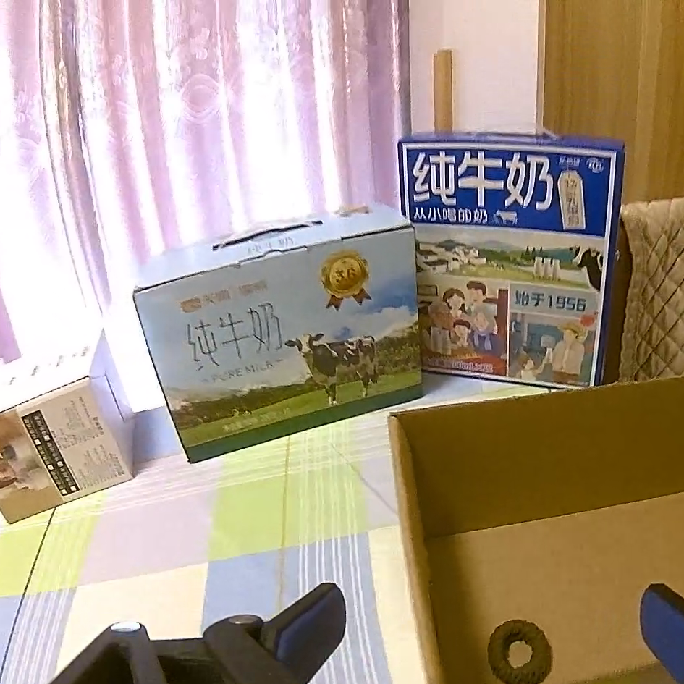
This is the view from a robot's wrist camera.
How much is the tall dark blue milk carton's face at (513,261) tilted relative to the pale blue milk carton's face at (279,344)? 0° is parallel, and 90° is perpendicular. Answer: 40 degrees
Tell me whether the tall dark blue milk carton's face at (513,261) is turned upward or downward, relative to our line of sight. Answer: Down
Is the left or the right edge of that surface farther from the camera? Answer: Left
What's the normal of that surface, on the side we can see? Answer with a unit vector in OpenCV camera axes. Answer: [-0.45, 0.44, -0.78]
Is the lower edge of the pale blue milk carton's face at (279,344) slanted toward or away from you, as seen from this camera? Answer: Away
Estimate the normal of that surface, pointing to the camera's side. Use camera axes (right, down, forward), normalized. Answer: [0.22, 0.41, -0.89]
